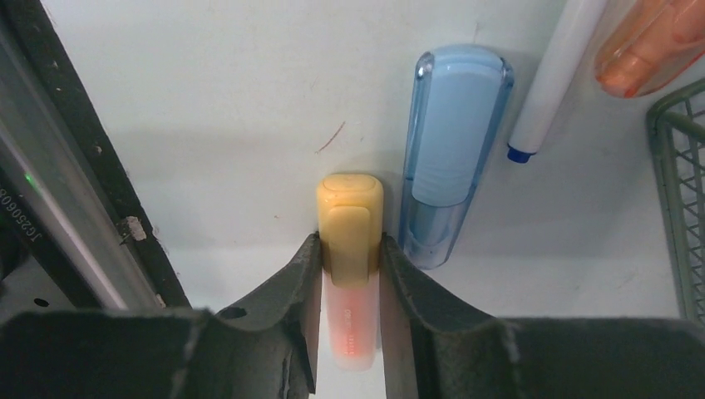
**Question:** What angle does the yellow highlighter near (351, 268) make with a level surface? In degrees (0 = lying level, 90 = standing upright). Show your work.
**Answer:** Ends: upper (350, 174); lower (353, 370)
Axis, lower to upper (right, down, forward): [-0.01, -0.82, -0.57]
Up: [-0.04, 0.60, -0.80]
Result: 2°

